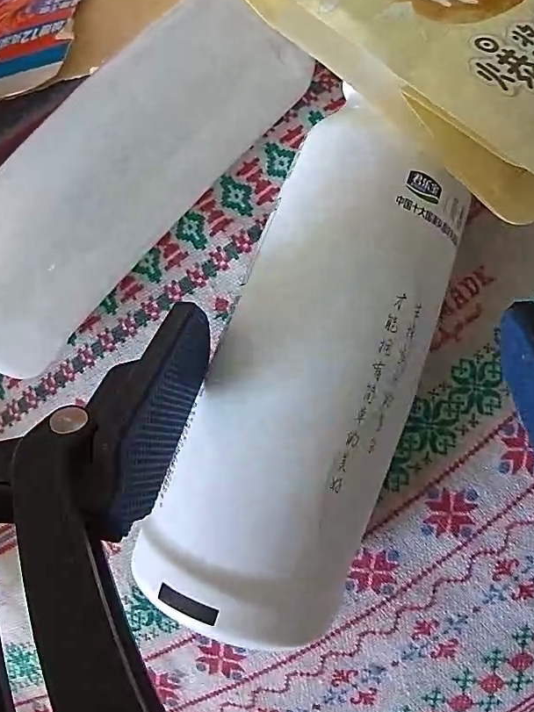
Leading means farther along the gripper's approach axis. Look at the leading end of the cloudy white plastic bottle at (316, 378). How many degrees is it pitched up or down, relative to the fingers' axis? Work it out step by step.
Ends: upper (409, 109); lower (220, 639)
Axis, lower to upper (right, down, forward): (0.35, -0.94, 0.03)
Fingers: (0.14, -0.57, 0.81)
Result: up by 50 degrees
